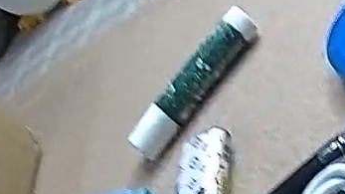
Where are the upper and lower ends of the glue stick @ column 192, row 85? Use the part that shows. column 249, row 15 and column 139, row 158
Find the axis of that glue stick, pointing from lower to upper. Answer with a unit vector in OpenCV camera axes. (0.62, -0.78, 0.02)
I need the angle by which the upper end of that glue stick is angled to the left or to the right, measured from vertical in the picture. 38° right
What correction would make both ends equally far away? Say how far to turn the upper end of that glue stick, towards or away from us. turn it 3° towards us
